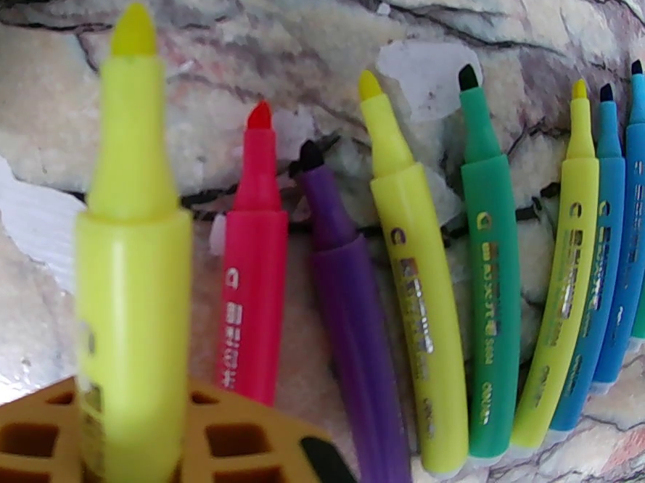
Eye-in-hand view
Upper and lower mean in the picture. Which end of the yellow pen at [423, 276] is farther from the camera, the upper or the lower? The lower end.
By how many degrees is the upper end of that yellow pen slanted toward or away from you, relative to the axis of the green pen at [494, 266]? Toward me by 4 degrees.
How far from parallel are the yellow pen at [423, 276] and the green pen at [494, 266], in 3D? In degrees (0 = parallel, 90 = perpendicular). 10 degrees.
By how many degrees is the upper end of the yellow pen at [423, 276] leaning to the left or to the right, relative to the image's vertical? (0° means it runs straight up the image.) To the left by 12 degrees.
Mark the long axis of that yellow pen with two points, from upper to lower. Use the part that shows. [361, 72] and [447, 476]
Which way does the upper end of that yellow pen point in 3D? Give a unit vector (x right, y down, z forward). x=-0.29, y=-0.95, z=-0.12
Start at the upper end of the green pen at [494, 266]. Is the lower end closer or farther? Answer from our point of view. Farther.
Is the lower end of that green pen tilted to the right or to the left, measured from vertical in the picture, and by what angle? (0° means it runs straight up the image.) To the right by 2 degrees.
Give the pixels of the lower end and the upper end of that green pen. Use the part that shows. [478, 464] and [466, 65]
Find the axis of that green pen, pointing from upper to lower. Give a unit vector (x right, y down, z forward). x=0.13, y=0.99, z=0.09
